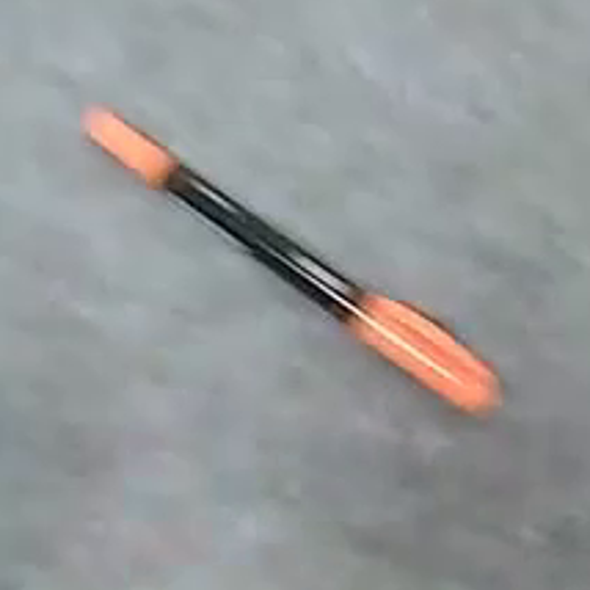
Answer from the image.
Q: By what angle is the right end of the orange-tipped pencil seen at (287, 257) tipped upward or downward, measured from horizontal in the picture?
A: 35 degrees downward.
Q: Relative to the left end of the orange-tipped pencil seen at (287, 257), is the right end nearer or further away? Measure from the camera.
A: Nearer.
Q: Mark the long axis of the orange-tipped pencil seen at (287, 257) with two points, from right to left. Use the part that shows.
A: (499, 404) and (83, 114)
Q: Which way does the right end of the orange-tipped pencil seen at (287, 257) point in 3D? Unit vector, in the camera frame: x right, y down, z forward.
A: x=0.80, y=0.58, z=-0.18
